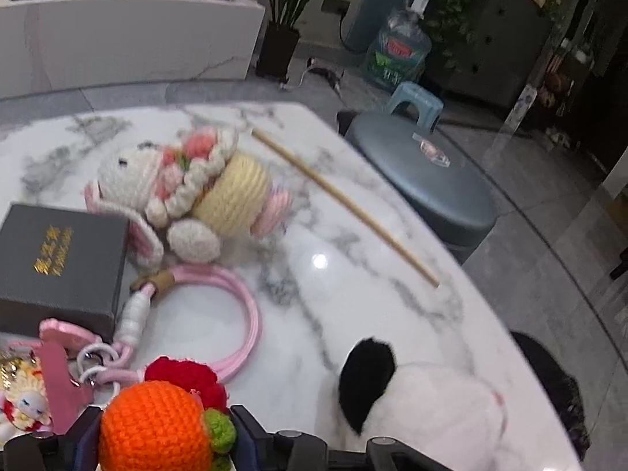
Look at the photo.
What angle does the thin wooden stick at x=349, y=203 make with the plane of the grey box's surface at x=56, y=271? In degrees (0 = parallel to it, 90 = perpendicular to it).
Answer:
1°
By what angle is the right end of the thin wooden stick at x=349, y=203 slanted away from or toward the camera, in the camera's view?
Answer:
toward by 13°
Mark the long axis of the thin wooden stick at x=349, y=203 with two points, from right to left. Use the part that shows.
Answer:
x=438, y=286 and x=252, y=129
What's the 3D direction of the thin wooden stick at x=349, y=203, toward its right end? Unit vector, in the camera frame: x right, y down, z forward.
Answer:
[0.74, 0.64, -0.23]
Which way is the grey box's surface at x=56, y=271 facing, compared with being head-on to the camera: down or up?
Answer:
up
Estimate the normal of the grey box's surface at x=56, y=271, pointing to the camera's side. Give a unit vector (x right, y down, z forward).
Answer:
[0.40, -0.69, -0.60]
